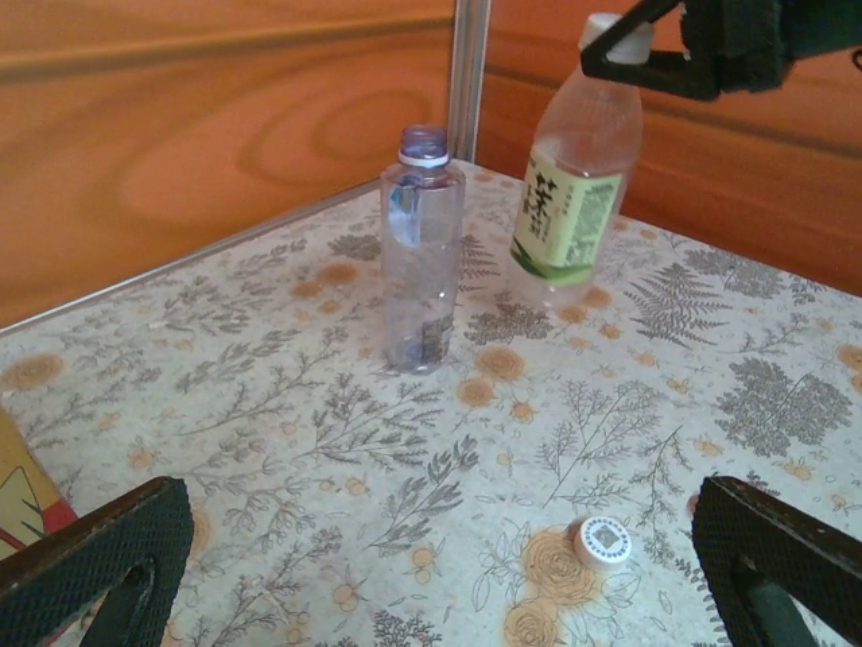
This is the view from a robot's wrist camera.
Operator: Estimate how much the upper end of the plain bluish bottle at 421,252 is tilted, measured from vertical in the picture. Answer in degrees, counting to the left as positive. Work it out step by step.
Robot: Ends: upper 424,125; lower 417,372
Result: -2
